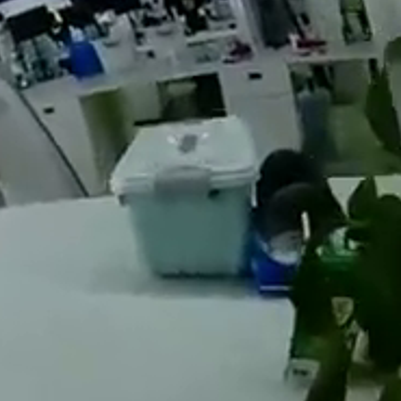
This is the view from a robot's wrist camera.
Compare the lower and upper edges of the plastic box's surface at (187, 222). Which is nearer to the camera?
upper
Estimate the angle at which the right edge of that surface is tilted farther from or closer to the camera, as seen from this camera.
closer by 3 degrees
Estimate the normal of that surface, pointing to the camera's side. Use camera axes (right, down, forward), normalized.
(-0.02, 0.43, -0.90)
